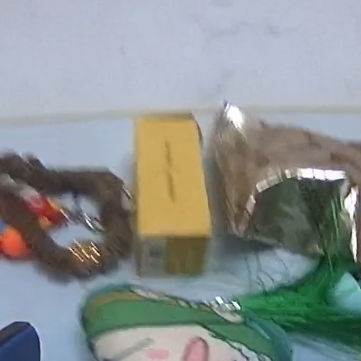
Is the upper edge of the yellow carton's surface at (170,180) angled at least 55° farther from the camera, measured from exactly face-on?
no
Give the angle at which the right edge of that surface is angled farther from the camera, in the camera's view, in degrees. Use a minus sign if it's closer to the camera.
5
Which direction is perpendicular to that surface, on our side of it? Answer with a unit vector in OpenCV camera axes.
[0.08, -0.65, -0.75]
